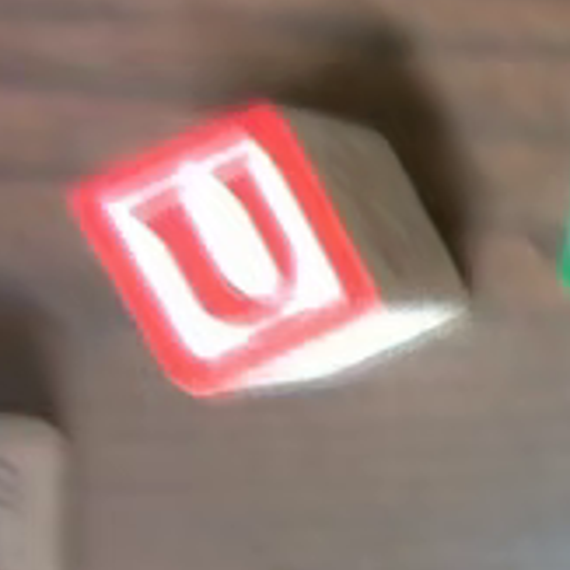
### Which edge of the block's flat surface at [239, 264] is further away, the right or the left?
The left edge

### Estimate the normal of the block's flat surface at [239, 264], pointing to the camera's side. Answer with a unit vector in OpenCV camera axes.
[-0.50, 0.02, -0.87]

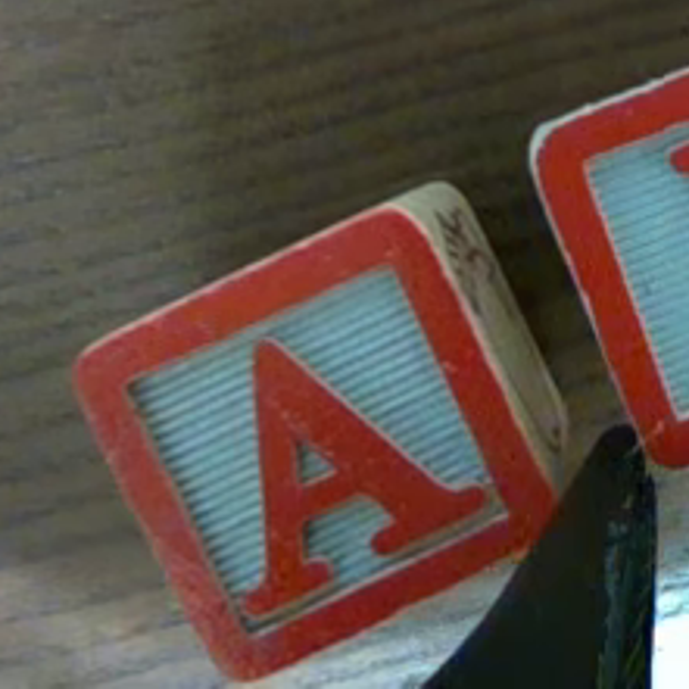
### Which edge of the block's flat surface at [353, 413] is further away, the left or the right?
The left edge

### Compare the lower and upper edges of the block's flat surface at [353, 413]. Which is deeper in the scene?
The lower edge

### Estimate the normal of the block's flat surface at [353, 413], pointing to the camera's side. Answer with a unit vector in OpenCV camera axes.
[-0.22, 0.21, -0.95]

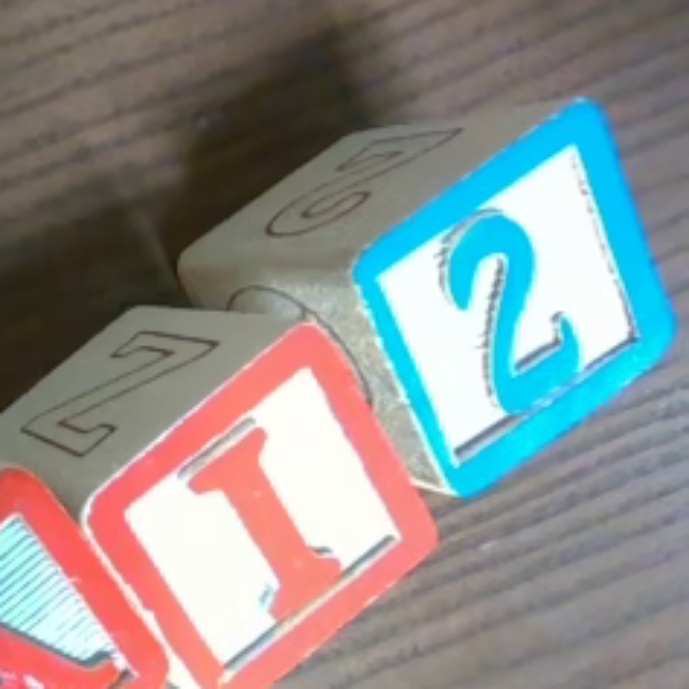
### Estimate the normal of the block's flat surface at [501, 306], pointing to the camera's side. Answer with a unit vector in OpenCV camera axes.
[0.65, 0.08, -0.76]

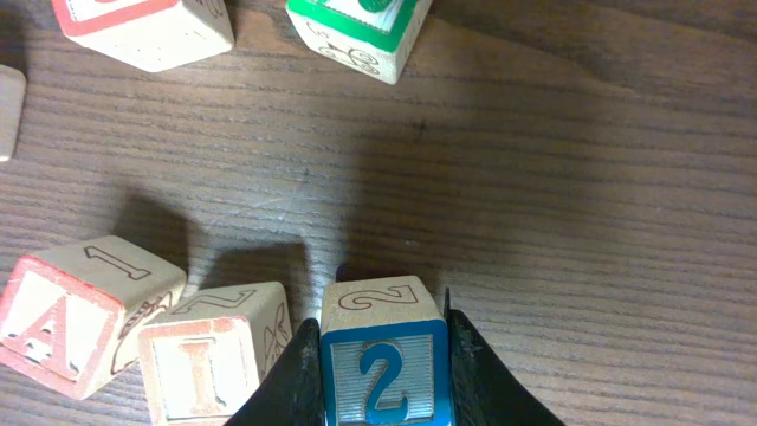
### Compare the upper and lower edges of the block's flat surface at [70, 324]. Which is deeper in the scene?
The lower edge

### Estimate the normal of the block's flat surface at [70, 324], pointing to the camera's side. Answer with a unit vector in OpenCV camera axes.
[-0.04, 0.12, -0.99]

